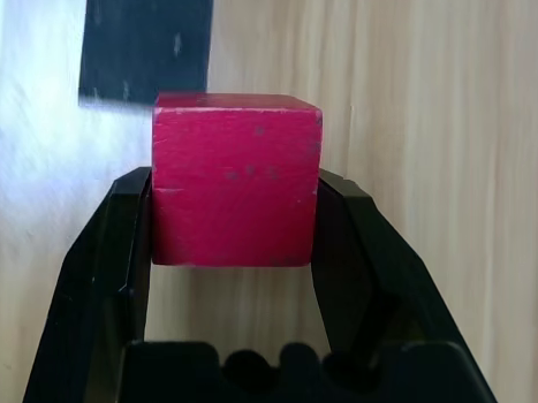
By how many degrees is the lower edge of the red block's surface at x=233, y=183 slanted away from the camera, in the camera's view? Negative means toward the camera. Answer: 16
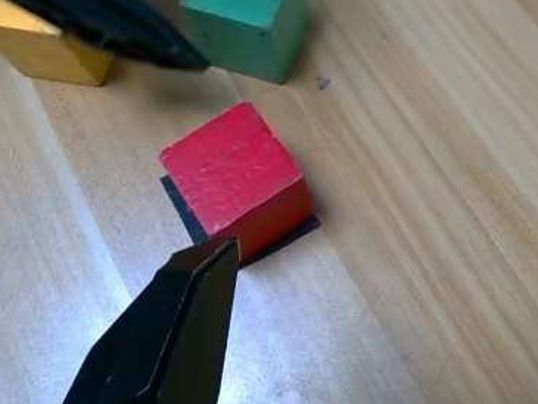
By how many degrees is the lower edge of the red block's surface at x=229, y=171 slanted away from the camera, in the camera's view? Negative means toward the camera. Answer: -26
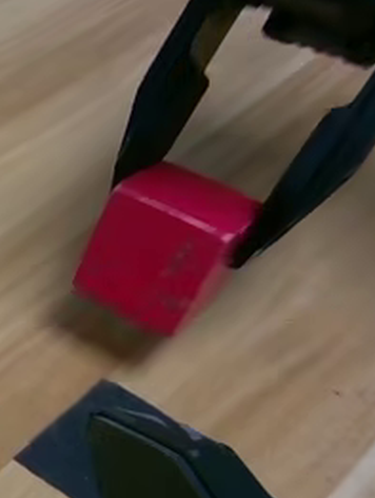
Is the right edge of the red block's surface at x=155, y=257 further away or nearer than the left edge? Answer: Nearer.
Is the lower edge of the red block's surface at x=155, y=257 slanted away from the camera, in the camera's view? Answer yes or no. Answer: Yes.
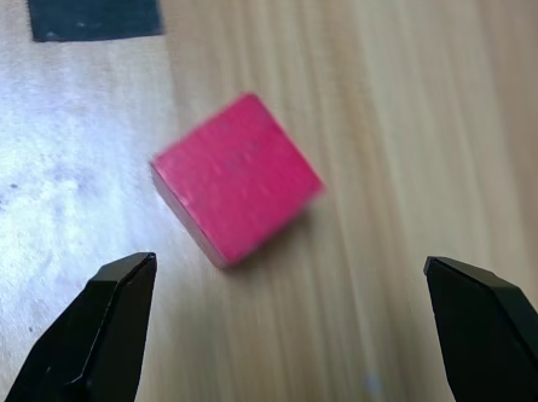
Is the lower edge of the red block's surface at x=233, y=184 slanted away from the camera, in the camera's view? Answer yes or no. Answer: No.
